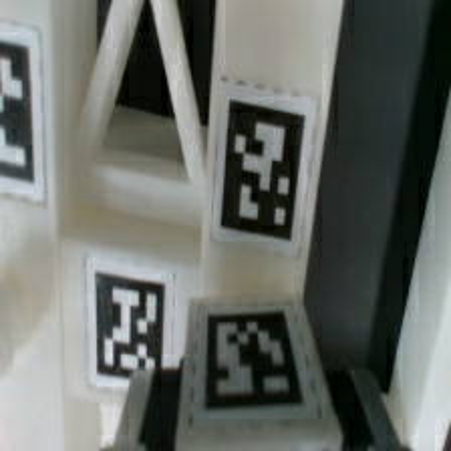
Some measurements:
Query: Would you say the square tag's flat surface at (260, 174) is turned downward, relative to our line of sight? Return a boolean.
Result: True
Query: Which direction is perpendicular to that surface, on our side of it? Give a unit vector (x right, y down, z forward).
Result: x=-0.01, y=0.36, z=-0.93
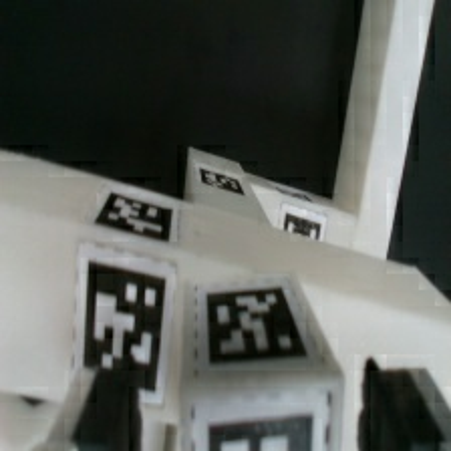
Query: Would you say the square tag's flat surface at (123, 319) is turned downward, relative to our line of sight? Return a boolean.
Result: True
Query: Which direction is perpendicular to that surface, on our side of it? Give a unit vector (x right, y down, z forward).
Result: x=0.10, y=0.28, z=-0.96
